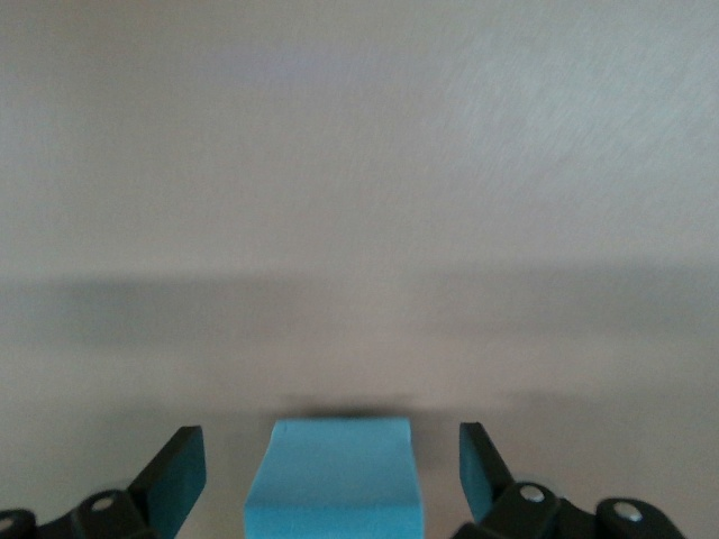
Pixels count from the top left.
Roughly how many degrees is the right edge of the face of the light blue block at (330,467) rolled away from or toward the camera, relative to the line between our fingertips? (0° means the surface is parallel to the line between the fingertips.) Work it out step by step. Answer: Normal (right, down, forward): (-0.03, -0.99, -0.13)
Line between the fingertips: (1.00, -0.01, 0.00)
Result: 1 deg toward
